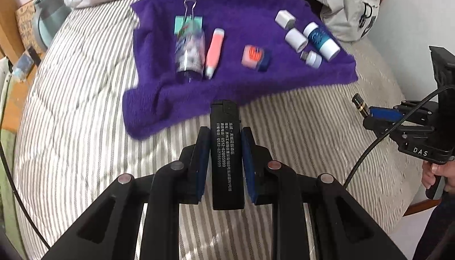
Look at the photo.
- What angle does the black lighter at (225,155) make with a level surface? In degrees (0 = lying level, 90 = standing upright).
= 4°
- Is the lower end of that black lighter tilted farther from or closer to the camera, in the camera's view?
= closer to the camera
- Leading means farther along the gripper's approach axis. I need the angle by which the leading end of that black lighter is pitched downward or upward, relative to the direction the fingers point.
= 44° upward
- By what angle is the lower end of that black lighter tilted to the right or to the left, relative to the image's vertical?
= 2° to the right
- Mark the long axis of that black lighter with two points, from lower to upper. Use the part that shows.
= (227,209) and (224,100)
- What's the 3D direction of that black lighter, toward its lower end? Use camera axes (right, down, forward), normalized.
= [0.03, 0.96, -0.28]
